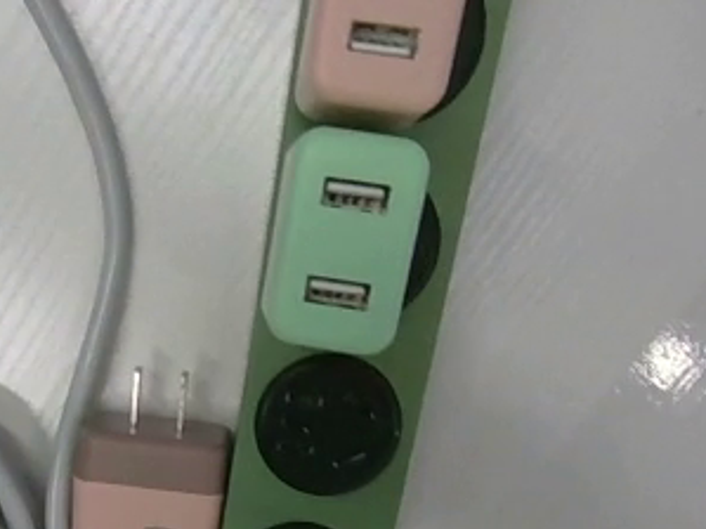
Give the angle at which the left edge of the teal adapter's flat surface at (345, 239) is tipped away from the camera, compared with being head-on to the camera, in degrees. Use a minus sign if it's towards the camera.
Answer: -4
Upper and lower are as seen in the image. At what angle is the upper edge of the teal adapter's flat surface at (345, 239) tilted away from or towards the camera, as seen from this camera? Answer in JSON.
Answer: {"direction": "towards", "degrees": 1}
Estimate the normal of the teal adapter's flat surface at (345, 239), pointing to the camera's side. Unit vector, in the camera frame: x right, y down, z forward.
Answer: [0.07, 0.05, -1.00]
